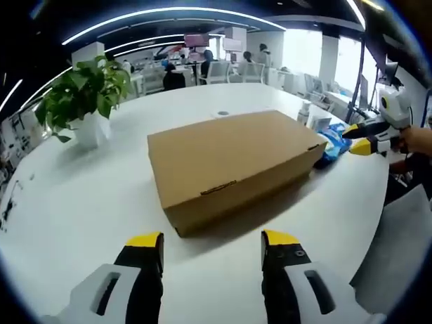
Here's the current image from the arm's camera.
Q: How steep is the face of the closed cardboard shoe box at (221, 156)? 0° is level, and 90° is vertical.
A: 1°.
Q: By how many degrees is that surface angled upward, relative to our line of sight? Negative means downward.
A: 52
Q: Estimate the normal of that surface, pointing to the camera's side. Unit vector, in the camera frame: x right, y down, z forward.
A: x=0.01, y=-0.76, z=-0.65
